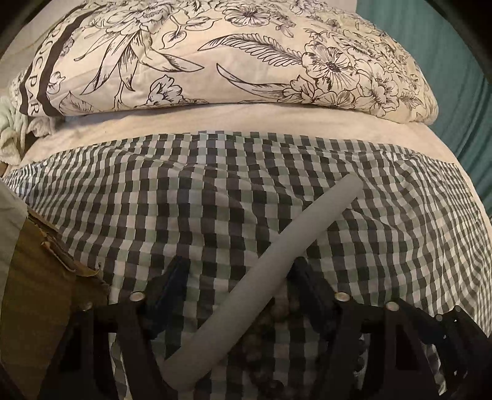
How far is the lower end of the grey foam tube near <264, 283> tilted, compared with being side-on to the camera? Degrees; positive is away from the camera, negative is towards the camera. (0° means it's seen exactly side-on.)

-25

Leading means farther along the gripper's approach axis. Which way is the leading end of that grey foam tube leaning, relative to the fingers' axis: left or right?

Right.

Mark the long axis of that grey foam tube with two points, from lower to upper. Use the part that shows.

<163, 379> and <347, 168>

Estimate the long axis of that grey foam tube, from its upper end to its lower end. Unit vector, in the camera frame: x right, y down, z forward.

x=-0.65, y=0.59, z=-0.48

